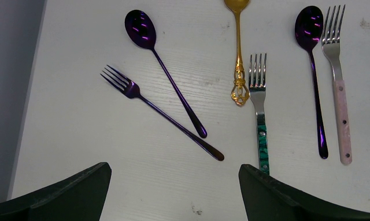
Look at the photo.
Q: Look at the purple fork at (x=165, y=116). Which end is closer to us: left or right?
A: the right end
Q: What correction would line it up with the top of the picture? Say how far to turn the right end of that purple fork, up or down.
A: turn it 37° up
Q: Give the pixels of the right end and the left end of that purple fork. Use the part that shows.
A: (x=223, y=159) and (x=103, y=69)
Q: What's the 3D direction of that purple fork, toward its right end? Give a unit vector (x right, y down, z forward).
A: (0.80, 0.59, -0.14)
